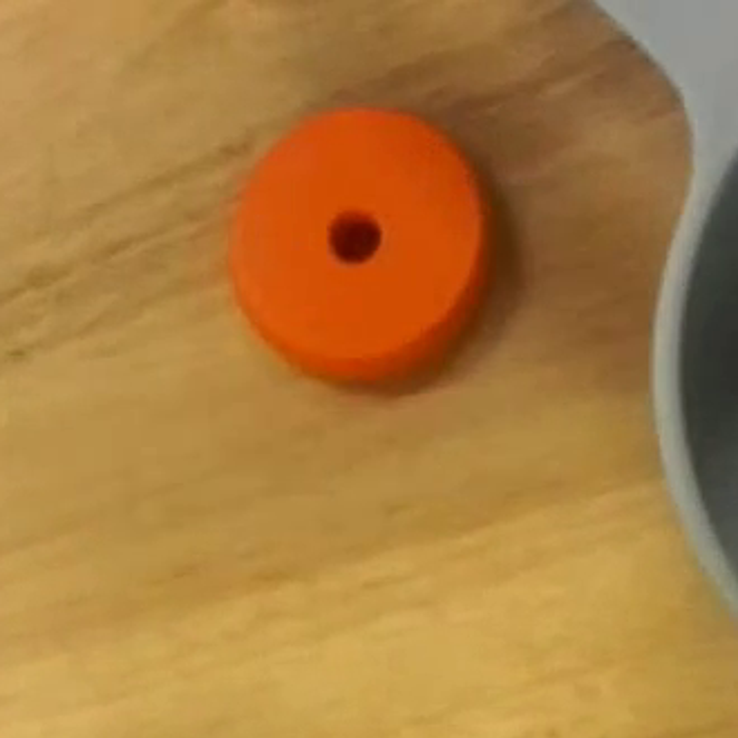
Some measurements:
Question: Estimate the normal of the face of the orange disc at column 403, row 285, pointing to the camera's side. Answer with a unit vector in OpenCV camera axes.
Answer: x=-0.17, y=-0.23, z=-0.96

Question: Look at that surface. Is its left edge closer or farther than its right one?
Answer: Farther.

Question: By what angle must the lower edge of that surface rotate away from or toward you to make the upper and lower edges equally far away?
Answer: Turn it 16 degrees away from me.

